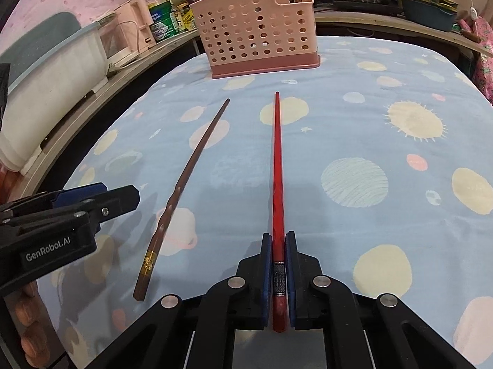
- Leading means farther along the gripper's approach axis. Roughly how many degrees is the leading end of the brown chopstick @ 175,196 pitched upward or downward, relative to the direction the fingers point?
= 39 degrees upward
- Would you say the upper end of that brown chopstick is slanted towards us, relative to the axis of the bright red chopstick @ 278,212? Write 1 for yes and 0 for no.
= 1
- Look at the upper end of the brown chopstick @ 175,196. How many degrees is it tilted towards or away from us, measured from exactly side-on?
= 32 degrees away from us
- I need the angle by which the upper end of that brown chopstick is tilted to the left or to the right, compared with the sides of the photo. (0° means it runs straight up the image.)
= 24 degrees to the right
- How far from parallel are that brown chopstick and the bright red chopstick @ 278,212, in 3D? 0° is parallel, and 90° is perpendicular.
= 11 degrees
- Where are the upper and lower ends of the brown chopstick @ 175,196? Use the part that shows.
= 229,99 and 137,300
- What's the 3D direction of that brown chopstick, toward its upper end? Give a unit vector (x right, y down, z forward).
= x=0.24, y=-0.79, z=0.57
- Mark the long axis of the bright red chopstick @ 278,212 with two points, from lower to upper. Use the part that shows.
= 280,331 and 276,91
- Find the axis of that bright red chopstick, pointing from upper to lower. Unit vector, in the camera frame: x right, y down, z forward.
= x=-0.09, y=0.73, z=-0.68
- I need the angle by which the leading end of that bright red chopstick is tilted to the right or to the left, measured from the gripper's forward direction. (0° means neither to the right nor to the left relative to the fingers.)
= 1 degree to the left
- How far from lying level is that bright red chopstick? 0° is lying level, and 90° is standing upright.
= 4 degrees
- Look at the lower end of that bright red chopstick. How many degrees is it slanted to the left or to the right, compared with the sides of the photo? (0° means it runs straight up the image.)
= 1 degree to the right
